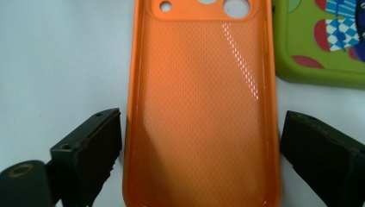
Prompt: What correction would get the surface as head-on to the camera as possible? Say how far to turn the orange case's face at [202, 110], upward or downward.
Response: turn it 9° downward

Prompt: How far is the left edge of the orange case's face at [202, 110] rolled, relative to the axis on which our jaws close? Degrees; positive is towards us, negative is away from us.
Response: -1

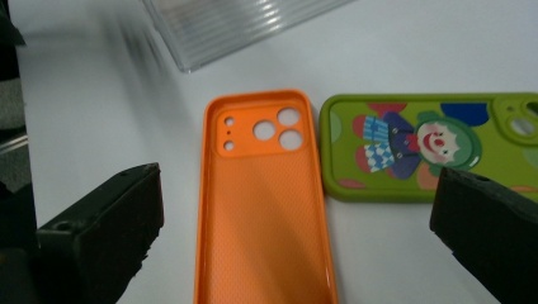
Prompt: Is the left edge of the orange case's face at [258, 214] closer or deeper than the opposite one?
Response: deeper

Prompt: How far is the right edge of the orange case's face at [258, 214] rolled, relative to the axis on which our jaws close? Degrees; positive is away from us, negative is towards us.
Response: -7

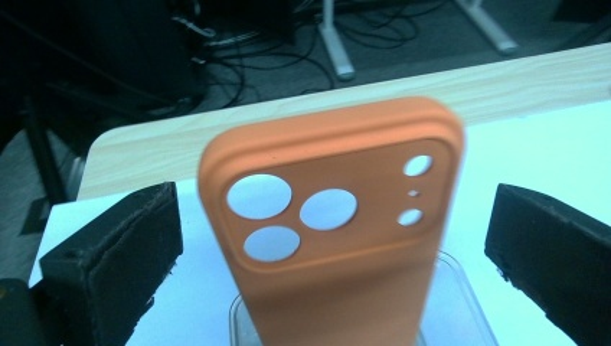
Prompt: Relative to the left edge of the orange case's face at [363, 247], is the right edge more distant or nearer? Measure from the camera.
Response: more distant

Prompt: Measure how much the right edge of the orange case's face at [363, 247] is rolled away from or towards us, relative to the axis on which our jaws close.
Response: 10° away from us

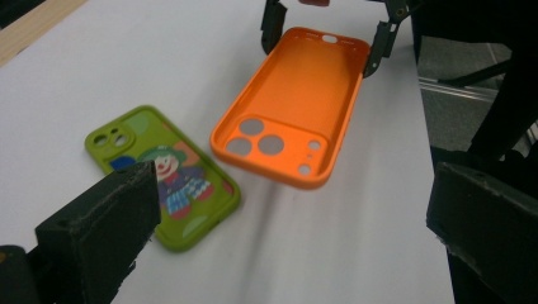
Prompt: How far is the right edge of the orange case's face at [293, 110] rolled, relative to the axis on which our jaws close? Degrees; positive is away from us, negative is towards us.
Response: 0

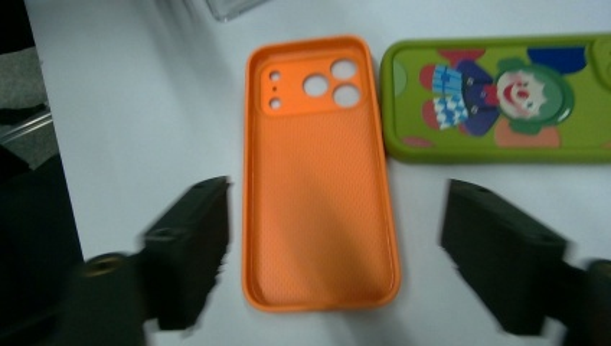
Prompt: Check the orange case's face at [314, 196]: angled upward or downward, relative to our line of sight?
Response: upward

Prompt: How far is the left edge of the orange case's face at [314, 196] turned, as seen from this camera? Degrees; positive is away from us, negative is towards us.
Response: 7

